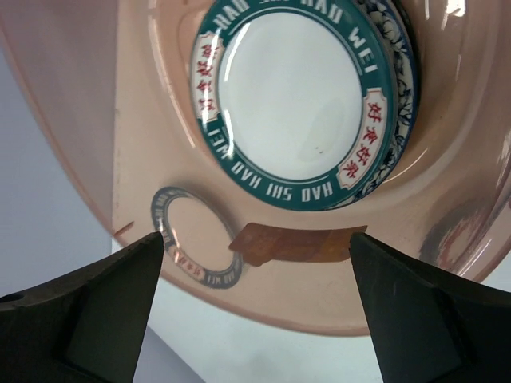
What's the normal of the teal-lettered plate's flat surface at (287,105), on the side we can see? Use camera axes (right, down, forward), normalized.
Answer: [-0.54, 0.44, -0.72]
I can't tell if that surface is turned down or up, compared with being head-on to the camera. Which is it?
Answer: Down.
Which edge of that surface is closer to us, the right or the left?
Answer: Right.
